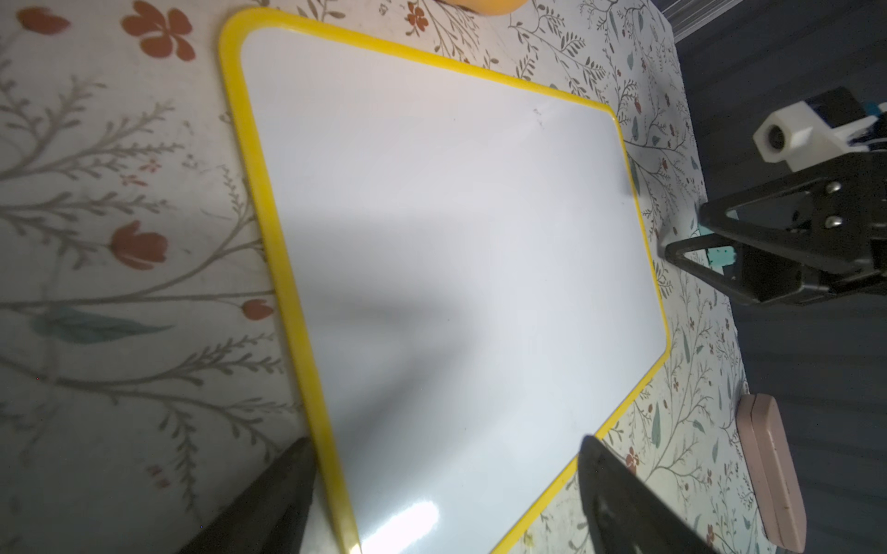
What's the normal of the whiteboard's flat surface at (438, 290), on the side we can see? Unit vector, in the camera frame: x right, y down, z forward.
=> x=0.59, y=-0.14, z=-0.80
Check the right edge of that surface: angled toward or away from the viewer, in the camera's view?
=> away
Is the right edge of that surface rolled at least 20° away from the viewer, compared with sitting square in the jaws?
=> yes
